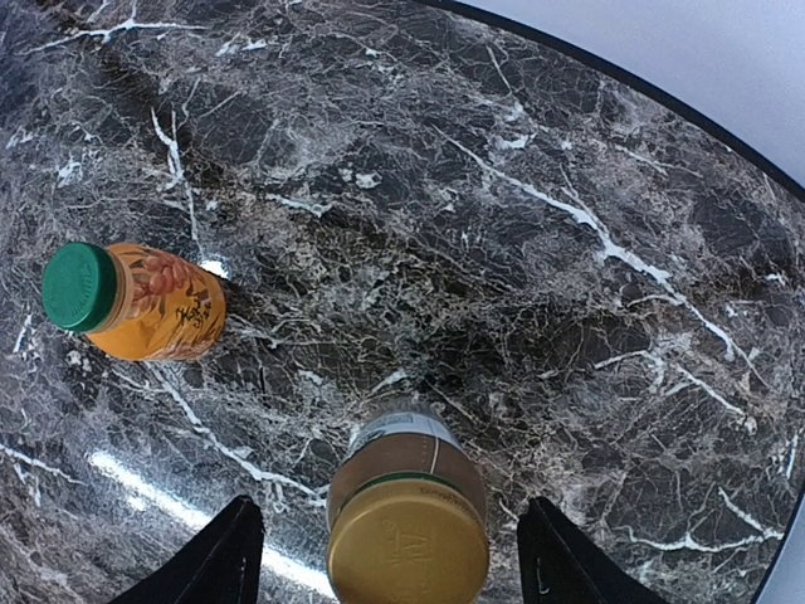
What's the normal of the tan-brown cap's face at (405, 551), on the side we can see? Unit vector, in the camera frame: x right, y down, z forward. x=0.02, y=-0.22, z=-0.98
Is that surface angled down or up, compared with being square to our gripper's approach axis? up
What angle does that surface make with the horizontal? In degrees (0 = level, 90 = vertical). 6 degrees
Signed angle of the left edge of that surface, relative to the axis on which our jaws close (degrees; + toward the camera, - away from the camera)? 0
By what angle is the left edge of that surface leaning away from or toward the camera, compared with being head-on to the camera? 2 degrees toward
